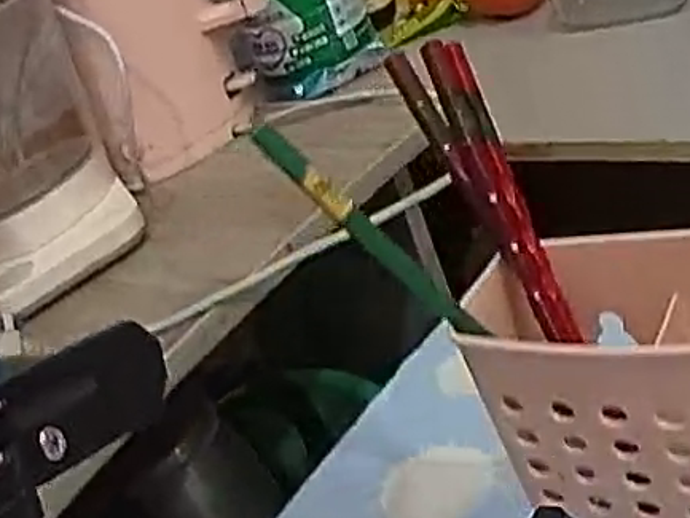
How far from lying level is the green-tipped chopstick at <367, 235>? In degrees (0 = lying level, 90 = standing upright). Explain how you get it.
Ends: right <483, 341>; left <256, 127>
Axis, left to right (right, down, forward): [0.71, 0.61, 0.35]
Up: [-0.37, -0.83, -0.41]
Result: 66 deg
